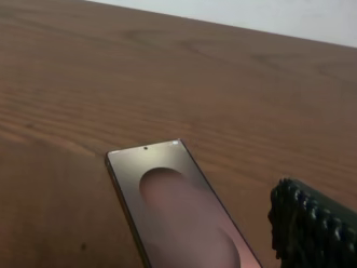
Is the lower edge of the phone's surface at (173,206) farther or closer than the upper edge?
closer
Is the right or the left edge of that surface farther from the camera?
the right edge
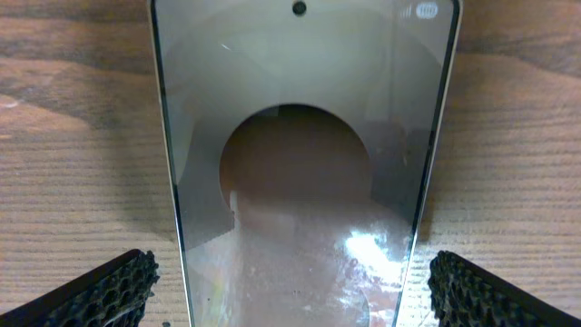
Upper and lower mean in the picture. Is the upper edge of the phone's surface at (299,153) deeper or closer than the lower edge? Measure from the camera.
closer
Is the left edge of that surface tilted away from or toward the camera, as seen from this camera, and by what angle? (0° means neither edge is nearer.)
1 degree away from the camera
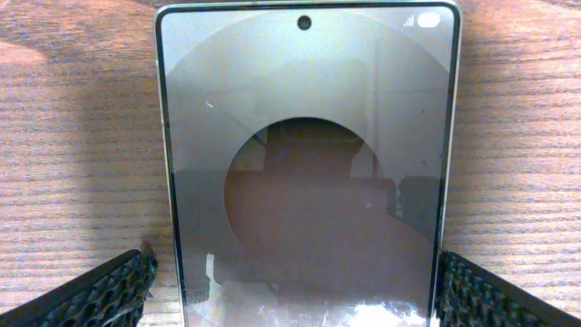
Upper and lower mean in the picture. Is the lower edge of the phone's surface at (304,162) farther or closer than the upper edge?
farther
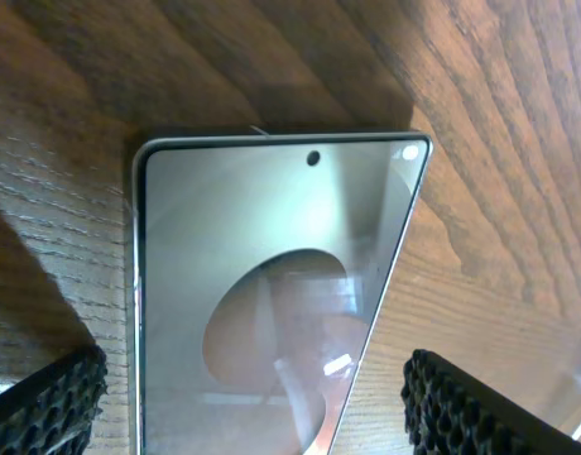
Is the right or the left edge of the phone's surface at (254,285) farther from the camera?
the right edge
